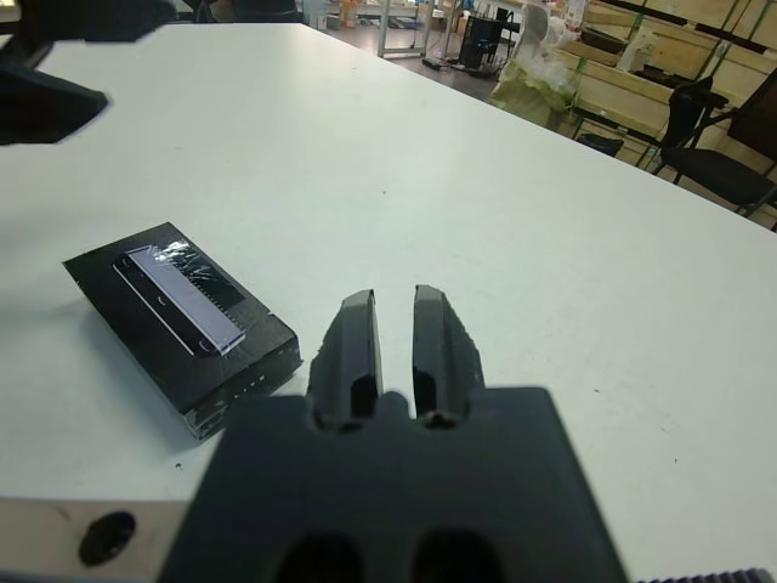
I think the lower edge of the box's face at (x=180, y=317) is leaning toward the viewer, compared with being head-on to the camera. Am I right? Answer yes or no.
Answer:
yes
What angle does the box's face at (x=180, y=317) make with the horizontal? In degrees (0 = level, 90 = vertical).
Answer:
6°
